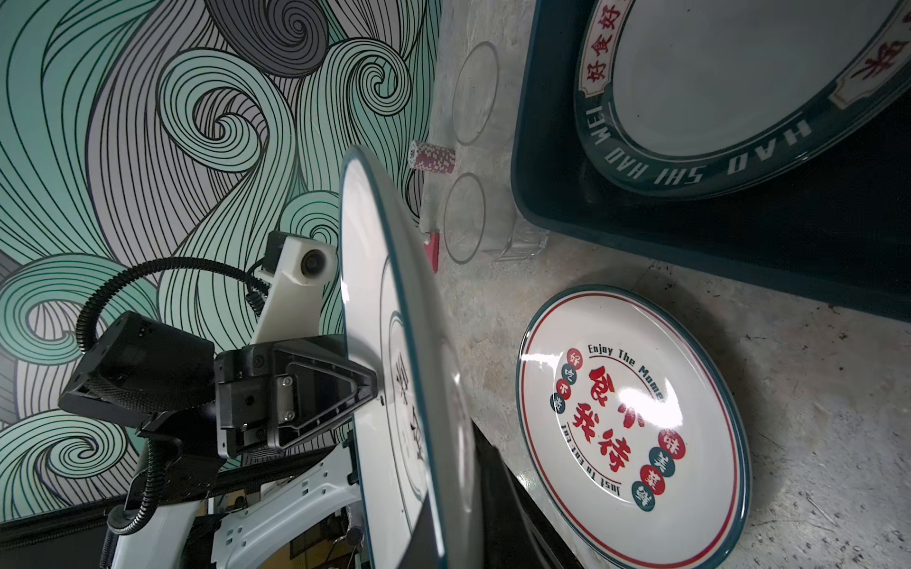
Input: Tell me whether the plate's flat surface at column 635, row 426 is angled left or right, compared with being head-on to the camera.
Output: left
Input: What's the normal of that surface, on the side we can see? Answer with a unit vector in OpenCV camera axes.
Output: (-0.89, -0.01, -0.46)
